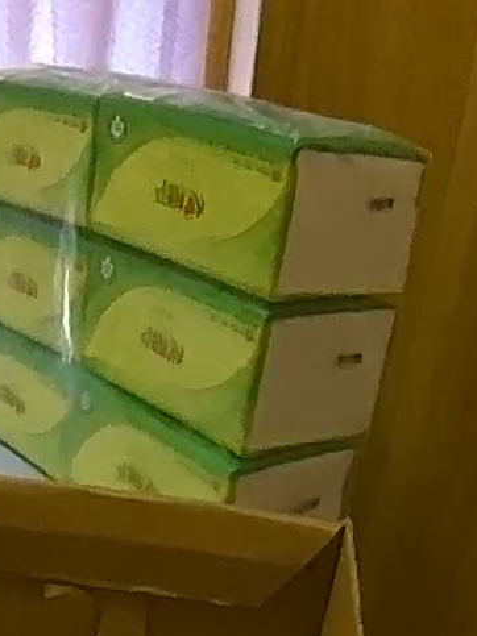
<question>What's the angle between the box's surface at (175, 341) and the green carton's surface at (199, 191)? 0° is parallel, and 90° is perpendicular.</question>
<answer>1 degree</answer>
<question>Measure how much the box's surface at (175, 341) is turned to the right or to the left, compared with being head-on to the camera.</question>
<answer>left by 50 degrees</answer>
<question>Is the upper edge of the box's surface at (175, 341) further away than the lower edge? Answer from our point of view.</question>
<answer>no</answer>
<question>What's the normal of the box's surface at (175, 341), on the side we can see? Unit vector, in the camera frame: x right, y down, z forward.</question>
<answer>(-0.72, 0.08, -0.69)</answer>
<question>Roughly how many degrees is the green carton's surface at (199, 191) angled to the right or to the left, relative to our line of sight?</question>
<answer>left by 47 degrees</answer>
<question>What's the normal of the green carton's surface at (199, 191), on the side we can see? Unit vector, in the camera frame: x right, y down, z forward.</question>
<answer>(-0.71, 0.07, -0.70)</answer>
